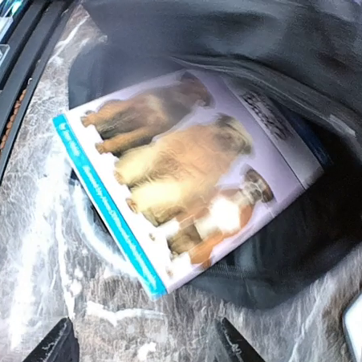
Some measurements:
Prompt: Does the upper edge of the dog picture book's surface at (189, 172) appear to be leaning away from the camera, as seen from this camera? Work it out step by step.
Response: Normal (right, down, forward): [0.28, -0.33, -0.90]
Result: Yes.

